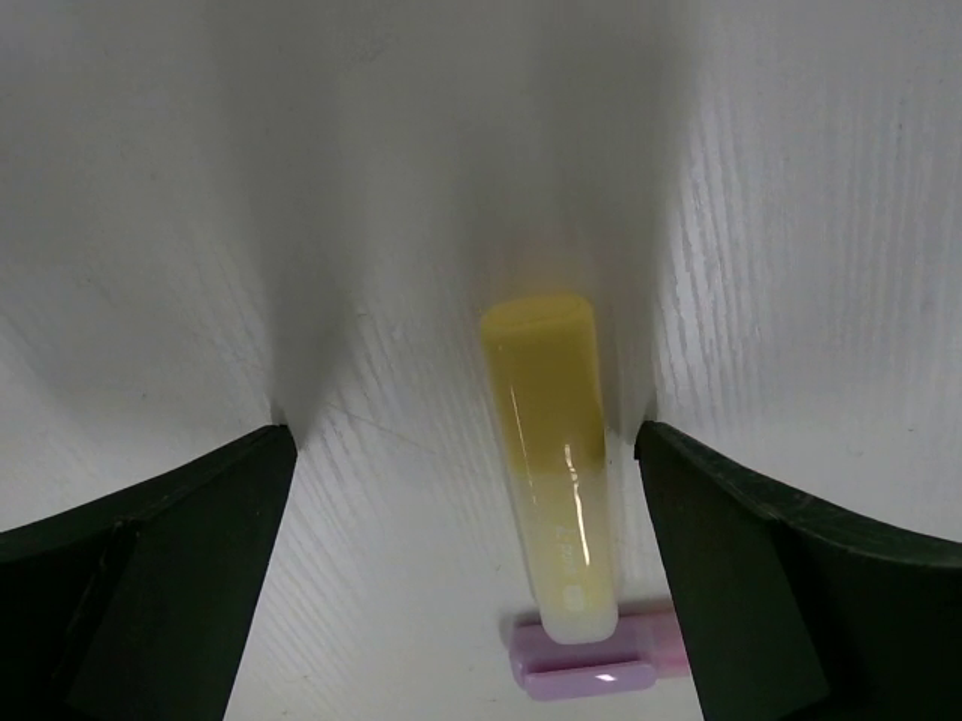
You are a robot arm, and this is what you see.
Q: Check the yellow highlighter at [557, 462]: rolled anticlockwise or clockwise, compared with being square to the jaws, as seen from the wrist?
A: Anticlockwise
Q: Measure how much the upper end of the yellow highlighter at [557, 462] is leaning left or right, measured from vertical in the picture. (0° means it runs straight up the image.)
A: Left by 7°
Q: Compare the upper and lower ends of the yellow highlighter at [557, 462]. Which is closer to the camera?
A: Upper
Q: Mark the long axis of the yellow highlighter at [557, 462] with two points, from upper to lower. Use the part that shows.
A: [536, 297] and [579, 643]
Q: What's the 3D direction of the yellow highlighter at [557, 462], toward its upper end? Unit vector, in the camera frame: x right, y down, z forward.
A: (-0.16, -0.80, -0.58)
